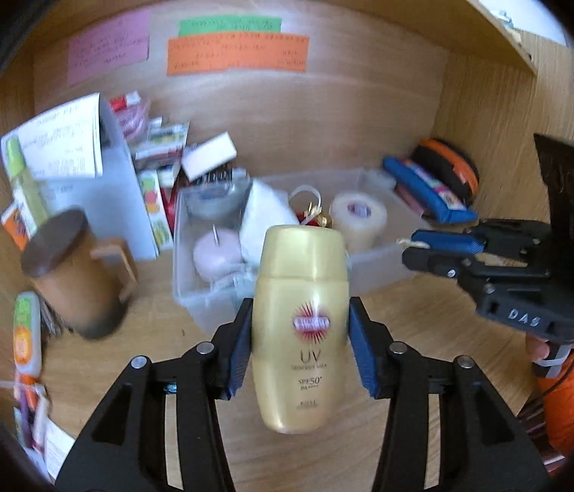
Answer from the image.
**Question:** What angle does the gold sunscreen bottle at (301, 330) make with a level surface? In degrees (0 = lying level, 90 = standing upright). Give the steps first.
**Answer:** Ends: upper (304, 225); lower (297, 433)
Axis, lower to upper (right, down, forward): (0.05, -0.96, 0.27)
Up: (0.05, -0.73, -0.68)
Result: 32°

